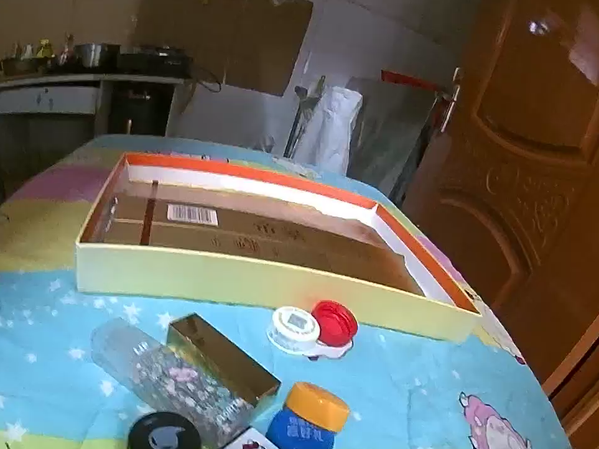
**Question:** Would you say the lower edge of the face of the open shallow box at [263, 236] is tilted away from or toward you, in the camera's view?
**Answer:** Toward me.

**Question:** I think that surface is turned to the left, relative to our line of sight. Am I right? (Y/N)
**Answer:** N

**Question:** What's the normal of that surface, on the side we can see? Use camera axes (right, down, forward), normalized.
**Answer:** [0.31, -0.90, -0.30]

